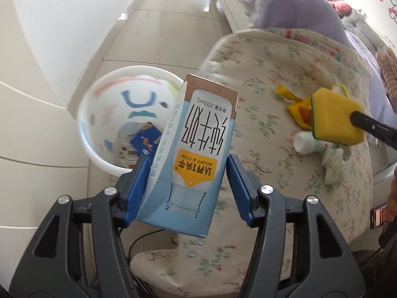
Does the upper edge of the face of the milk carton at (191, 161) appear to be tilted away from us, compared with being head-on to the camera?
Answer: yep
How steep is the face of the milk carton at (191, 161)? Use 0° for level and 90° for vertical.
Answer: 4 deg
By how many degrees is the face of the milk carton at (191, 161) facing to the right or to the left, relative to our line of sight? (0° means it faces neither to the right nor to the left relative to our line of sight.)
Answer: 13 deg to the right
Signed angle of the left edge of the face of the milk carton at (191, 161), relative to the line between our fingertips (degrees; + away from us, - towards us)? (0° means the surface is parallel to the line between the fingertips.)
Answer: -11
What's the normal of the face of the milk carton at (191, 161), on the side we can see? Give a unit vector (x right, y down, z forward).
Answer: (0.27, -0.23, -0.94)
